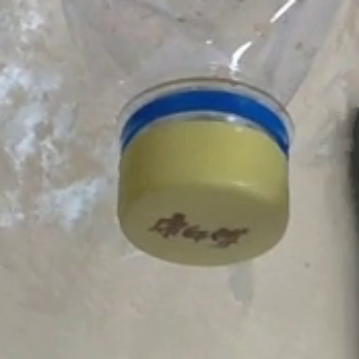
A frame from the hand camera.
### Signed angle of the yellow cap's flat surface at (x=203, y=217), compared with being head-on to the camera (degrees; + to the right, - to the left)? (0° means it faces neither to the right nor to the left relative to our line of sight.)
3

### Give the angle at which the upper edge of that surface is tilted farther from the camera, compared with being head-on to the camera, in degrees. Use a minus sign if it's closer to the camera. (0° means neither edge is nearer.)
-55

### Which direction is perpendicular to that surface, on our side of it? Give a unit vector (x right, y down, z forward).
[0.01, 0.79, -0.61]

